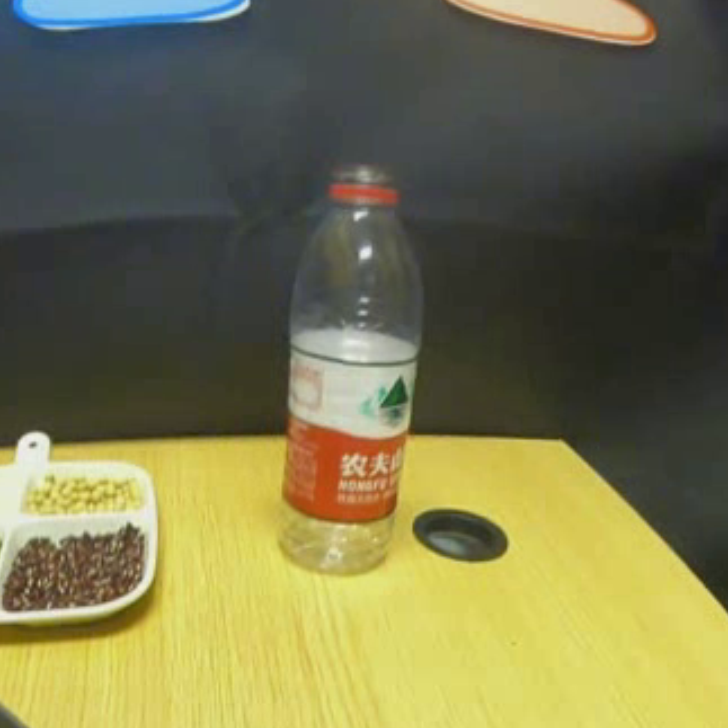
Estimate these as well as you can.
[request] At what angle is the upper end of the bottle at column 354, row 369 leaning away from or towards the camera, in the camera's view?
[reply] towards the camera by 9 degrees
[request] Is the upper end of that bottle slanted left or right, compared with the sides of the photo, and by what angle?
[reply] right by 3 degrees
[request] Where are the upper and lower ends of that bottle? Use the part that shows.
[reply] column 357, row 167 and column 335, row 573
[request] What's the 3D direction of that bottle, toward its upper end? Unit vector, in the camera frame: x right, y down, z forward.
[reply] (0.08, -0.99, -0.13)
